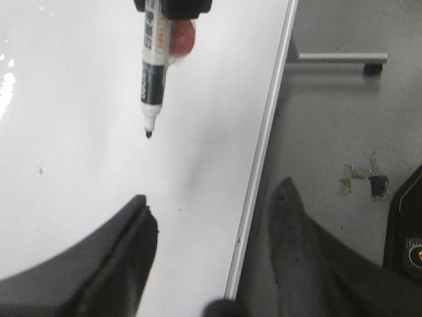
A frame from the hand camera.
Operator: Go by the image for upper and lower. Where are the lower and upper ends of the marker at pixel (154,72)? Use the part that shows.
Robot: (147,138) and (161,0)
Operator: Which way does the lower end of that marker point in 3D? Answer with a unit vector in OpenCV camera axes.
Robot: (-0.20, 0.74, 0.64)
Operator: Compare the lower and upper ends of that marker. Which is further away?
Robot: lower
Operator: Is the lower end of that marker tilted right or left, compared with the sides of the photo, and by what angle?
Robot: left by 6°
